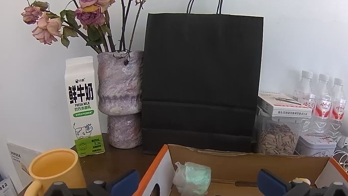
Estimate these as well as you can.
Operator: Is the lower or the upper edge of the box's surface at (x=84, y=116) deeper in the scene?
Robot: lower
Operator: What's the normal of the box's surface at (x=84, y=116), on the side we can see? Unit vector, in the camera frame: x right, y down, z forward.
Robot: x=0.44, y=0.18, z=-0.88
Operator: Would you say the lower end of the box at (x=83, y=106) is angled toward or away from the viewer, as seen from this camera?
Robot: away
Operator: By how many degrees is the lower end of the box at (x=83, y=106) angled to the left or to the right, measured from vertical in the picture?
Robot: 7 deg right
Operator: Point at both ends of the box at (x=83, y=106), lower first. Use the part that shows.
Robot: (x=91, y=155) and (x=79, y=57)
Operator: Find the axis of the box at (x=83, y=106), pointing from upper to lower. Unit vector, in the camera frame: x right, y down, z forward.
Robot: x=0.01, y=0.98, z=0.18
